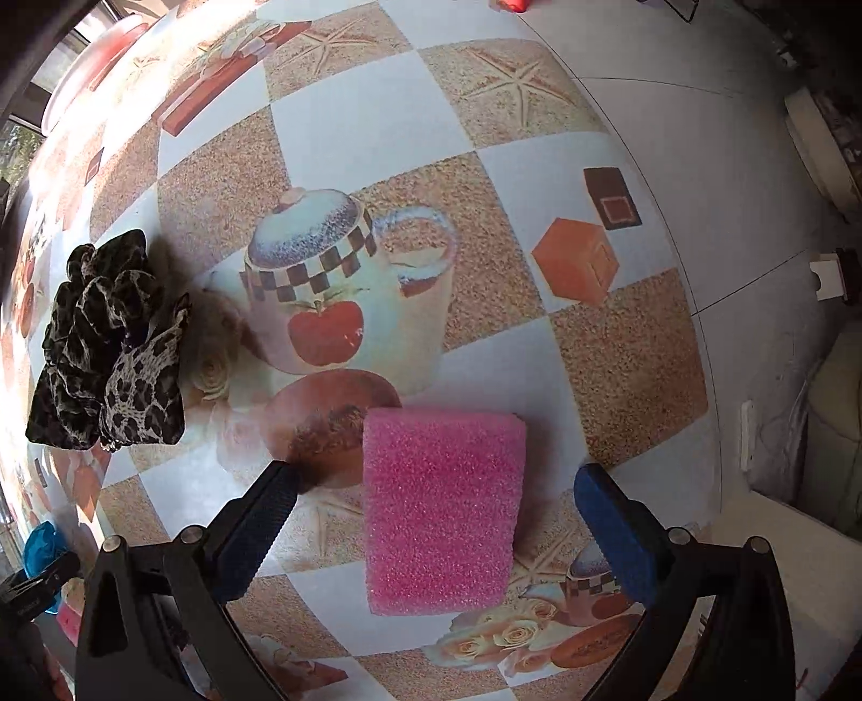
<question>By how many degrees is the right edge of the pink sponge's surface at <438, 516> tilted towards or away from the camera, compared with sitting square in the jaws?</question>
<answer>away from the camera by 3 degrees</answer>
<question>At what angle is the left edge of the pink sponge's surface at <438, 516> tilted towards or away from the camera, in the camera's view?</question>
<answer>towards the camera by 4 degrees</answer>
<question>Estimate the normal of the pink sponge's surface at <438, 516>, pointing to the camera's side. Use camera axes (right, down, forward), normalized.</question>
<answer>[0.04, -0.01, -1.00]</answer>
